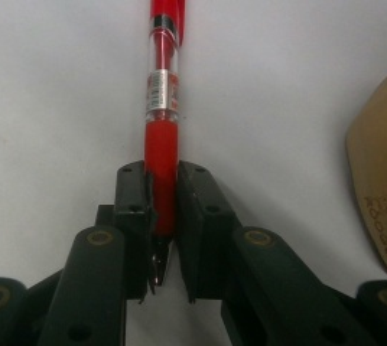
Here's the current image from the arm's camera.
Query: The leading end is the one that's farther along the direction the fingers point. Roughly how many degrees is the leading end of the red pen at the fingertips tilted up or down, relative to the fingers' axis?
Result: Up by 61 deg.
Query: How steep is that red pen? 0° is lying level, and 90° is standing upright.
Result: 4 deg.
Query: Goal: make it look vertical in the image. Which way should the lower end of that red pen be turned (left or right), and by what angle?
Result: 0 deg.
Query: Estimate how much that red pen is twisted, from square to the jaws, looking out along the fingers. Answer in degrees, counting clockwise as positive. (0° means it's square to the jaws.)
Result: 1
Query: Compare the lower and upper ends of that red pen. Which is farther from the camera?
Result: Upper.
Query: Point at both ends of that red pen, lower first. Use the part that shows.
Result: [163, 285] and [162, 0]
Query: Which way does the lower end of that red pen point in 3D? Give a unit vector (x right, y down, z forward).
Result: x=0.02, y=0.98, z=-0.19
